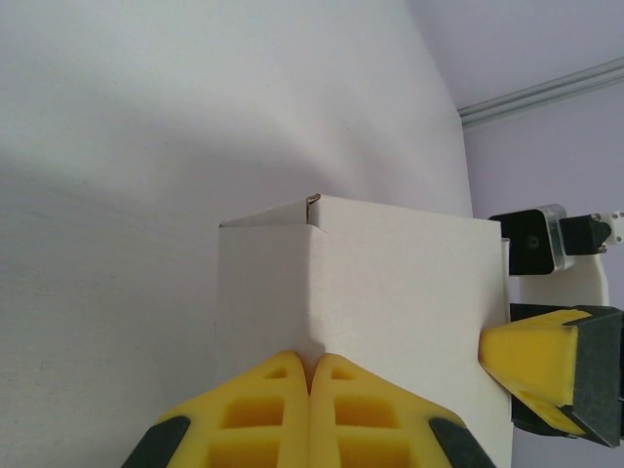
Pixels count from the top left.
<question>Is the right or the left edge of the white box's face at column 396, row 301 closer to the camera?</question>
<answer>left</answer>
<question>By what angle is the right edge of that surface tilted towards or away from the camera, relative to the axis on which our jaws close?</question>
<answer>47° away</answer>
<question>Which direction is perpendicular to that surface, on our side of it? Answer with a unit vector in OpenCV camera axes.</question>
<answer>(0.72, -0.04, -0.69)</answer>
